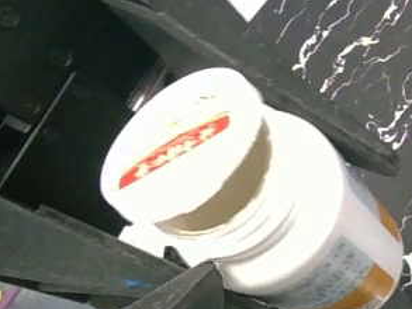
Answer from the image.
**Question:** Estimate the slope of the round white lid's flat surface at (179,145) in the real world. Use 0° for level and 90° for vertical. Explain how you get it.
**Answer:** Normal (right, down, forward): (-0.58, -0.48, -0.66)
Up: (-0.68, -0.30, -0.67)
Result: 12 deg

